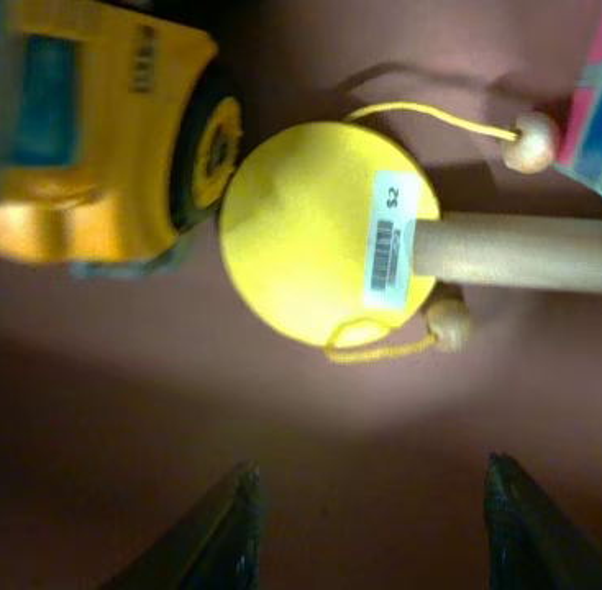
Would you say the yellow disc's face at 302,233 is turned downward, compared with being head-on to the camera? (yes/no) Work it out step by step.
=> Normal (right, down, forward): (-0.23, 0.29, -0.93)
Result: yes
